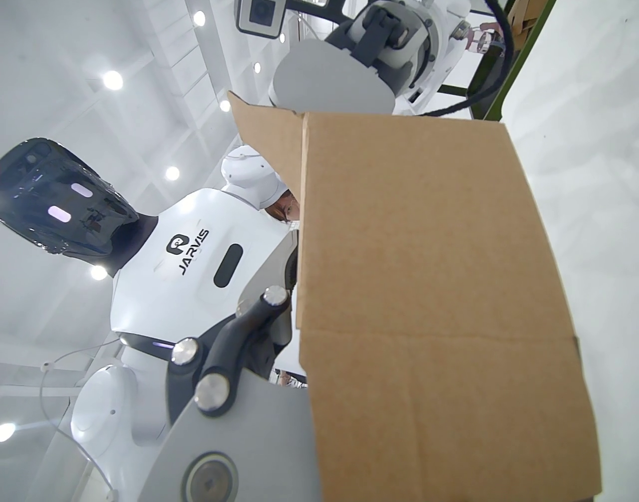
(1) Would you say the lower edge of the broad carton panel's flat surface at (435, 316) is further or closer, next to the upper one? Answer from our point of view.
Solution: Closer.
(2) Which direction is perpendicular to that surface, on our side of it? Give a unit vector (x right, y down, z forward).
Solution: [0.03, -0.37, -0.93]
